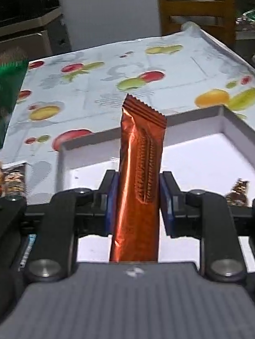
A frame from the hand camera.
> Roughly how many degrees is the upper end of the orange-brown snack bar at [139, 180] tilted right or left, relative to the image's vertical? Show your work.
Ends: upper [145, 95]; lower [133, 263]
Result: Right by 4 degrees
